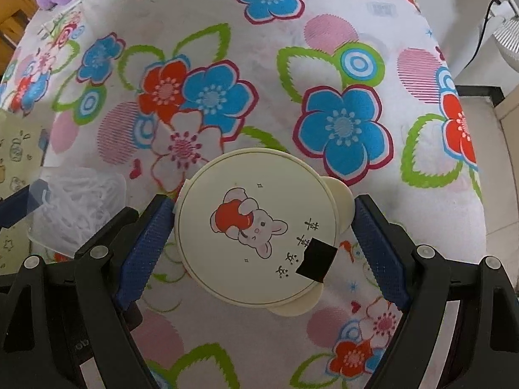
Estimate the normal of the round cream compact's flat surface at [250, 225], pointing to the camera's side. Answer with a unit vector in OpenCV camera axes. x=-0.05, y=-0.08, z=-1.00
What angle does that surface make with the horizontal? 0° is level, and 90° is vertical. 6°
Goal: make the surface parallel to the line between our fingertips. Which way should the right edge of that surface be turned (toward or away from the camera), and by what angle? Turn it 2° away from the camera
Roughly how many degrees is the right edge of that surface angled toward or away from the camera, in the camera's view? 5° toward the camera
